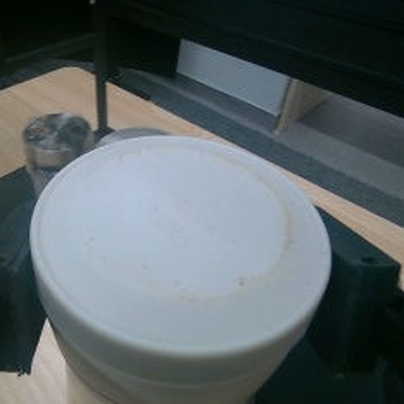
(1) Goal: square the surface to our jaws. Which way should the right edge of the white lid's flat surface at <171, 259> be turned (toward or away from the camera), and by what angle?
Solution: 0°
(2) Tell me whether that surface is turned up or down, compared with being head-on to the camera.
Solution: up
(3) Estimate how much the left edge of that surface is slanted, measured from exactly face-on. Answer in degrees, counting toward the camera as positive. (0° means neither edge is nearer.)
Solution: 6
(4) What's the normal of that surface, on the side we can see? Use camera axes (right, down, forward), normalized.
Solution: x=0.13, y=-0.74, z=-0.66
